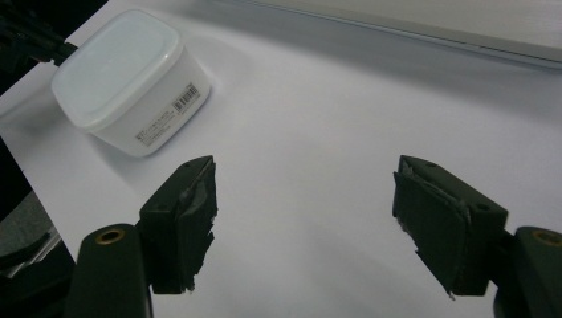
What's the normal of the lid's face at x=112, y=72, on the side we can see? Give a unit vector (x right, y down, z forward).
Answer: (-0.31, -0.42, -0.85)
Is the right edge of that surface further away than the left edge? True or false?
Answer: false
